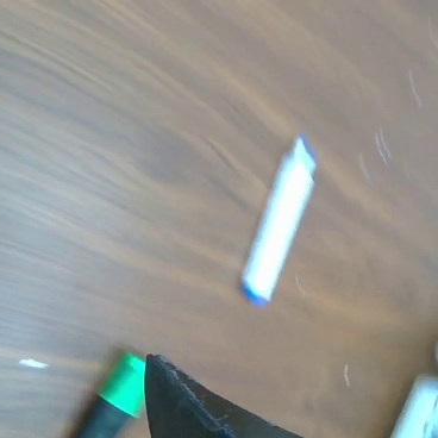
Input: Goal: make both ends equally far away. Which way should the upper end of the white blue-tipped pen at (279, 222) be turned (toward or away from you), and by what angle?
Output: Turn it 11 deg toward me
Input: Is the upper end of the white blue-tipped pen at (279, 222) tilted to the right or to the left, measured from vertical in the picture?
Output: To the right
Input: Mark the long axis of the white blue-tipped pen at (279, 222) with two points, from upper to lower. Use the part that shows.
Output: (310, 136) and (250, 302)
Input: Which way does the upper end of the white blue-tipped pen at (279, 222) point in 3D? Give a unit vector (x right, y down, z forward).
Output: x=0.30, y=-0.94, z=0.16
